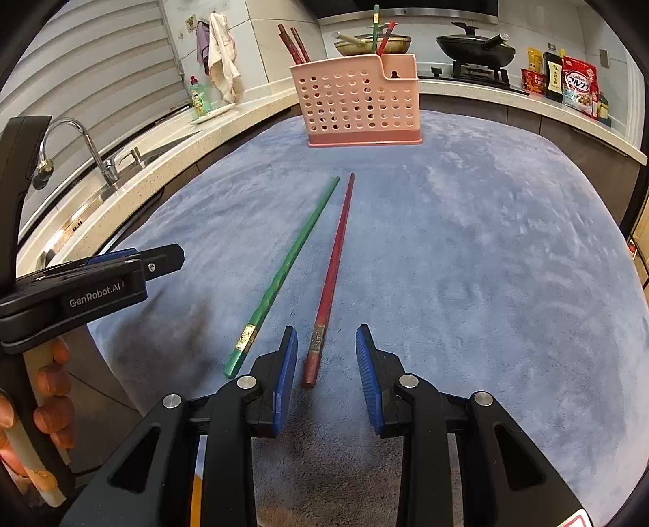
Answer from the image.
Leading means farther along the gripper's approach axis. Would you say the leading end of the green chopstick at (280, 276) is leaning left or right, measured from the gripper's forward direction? right
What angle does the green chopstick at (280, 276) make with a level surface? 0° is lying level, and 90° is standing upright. 1 degree
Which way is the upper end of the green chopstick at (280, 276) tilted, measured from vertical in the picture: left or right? right
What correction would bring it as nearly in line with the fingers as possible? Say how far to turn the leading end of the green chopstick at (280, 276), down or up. turn it down by 36 degrees
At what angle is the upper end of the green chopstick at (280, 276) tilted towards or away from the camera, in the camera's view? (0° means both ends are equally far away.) away by 40 degrees
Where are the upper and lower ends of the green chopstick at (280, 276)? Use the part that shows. (338, 177) and (227, 378)
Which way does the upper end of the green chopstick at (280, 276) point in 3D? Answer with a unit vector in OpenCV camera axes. (0.32, -0.71, 0.62)
